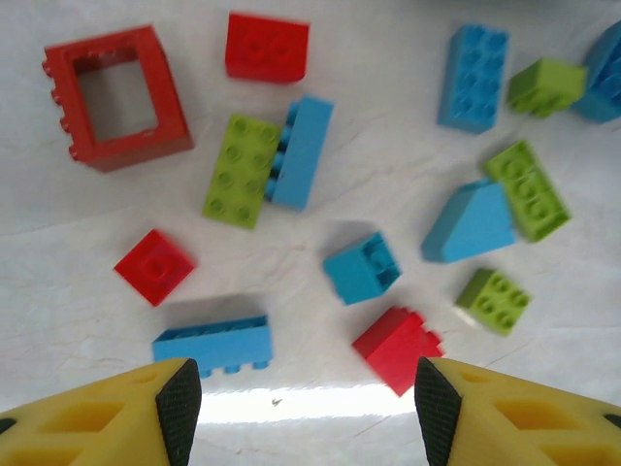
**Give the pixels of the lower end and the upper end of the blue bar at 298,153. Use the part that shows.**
282,206 and 315,98

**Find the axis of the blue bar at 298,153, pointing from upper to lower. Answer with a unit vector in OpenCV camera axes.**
(-0.29, 0.96, -0.05)

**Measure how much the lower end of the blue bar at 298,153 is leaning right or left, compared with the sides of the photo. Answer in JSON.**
{"direction": "left", "degrees": 17}

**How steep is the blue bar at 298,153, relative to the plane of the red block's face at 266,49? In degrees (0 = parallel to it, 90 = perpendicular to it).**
3 degrees

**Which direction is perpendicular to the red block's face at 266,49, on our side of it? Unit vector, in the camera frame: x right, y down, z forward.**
(0.15, 0.04, -0.99)

